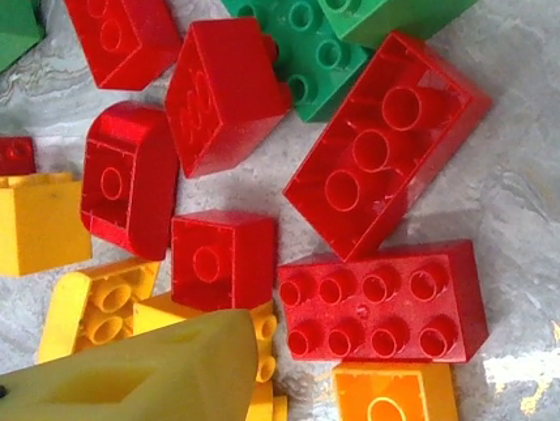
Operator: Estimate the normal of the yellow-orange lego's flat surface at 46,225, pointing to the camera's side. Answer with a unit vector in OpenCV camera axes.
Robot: [0.73, 0.09, -0.68]
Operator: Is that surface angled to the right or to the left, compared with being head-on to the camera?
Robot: Right.
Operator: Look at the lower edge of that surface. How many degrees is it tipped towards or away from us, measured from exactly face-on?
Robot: 7 degrees away.
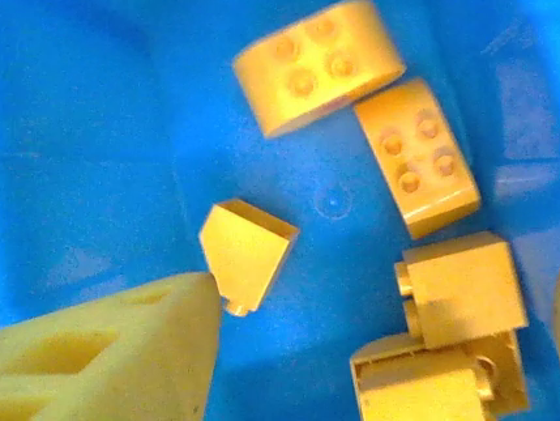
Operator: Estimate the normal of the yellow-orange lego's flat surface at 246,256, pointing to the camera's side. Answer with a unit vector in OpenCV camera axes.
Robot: [-0.14, 0.02, -0.99]
